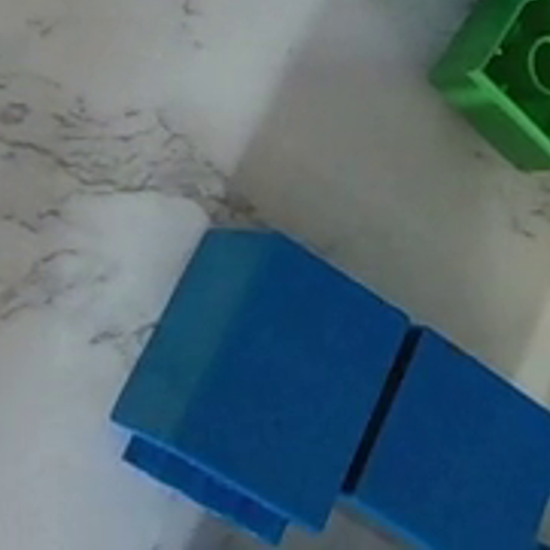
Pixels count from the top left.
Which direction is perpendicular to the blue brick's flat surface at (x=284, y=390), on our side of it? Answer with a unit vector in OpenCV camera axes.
(0.42, 0.01, -0.91)
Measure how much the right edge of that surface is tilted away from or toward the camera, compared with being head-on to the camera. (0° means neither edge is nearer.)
26 deg away
